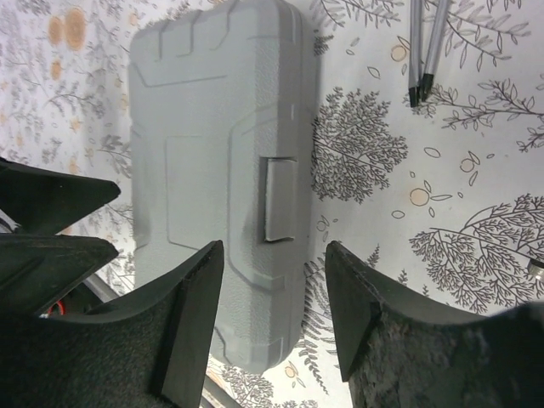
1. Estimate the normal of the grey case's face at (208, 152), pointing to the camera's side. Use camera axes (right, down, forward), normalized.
x=-0.57, y=0.09, z=-0.82
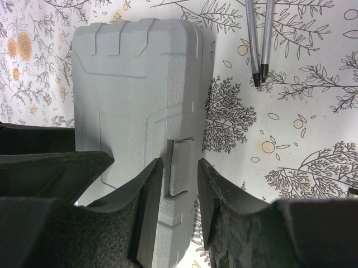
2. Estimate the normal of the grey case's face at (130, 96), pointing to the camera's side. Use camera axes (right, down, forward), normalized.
x=-0.51, y=0.19, z=-0.84
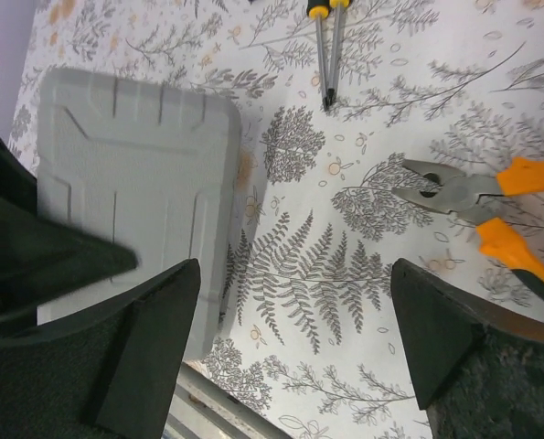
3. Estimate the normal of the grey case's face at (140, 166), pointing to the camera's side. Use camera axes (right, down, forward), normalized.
x=0.25, y=0.24, z=-0.94
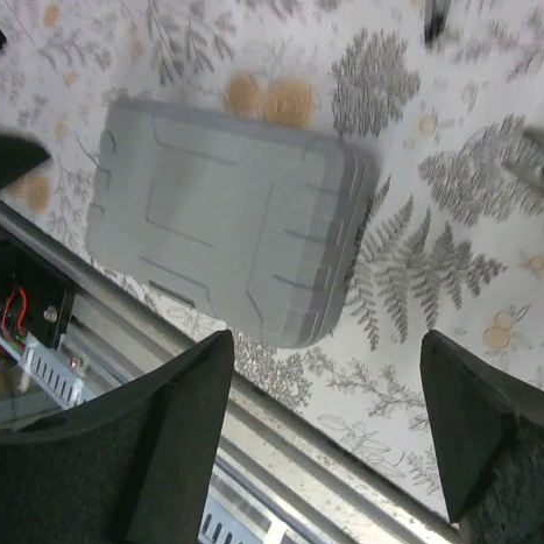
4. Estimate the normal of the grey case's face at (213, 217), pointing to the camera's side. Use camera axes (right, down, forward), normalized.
x=-0.58, y=0.02, z=-0.82
